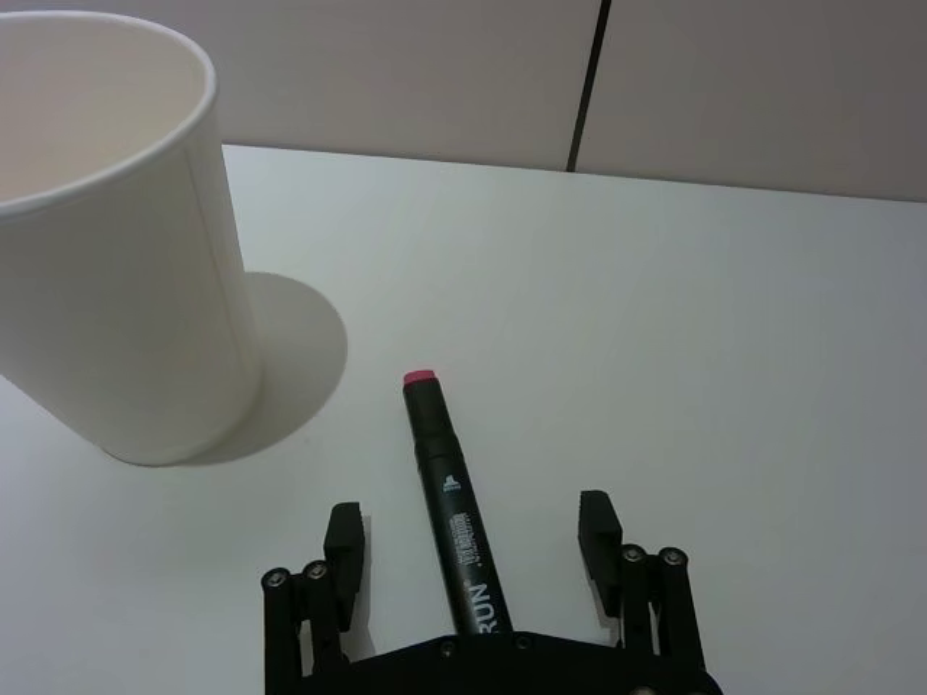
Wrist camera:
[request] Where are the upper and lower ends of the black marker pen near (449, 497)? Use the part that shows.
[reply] (417, 371) and (484, 638)
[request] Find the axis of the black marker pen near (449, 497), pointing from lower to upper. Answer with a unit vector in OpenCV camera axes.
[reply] (-0.24, -0.73, 0.64)
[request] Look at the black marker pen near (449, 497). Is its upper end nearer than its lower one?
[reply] no
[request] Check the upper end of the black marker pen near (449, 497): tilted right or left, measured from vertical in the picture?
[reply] left
